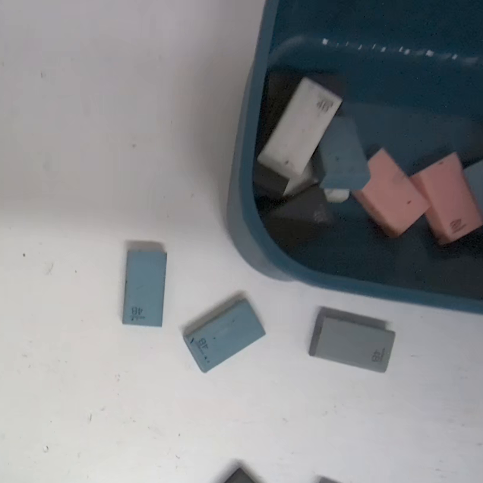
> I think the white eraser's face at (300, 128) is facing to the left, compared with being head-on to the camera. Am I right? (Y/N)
N
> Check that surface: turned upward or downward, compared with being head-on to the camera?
upward
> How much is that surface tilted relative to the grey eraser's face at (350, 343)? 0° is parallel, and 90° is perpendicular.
4°
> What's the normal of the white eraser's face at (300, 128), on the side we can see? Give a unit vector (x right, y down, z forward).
[0.31, -0.22, -0.93]
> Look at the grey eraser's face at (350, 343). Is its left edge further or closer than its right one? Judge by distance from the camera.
closer
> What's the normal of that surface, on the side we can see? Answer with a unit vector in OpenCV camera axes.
[0.27, -0.17, -0.95]
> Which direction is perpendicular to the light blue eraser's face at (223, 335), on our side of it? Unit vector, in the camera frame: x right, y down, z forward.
[0.31, -0.19, -0.93]
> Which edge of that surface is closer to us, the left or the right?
the left edge
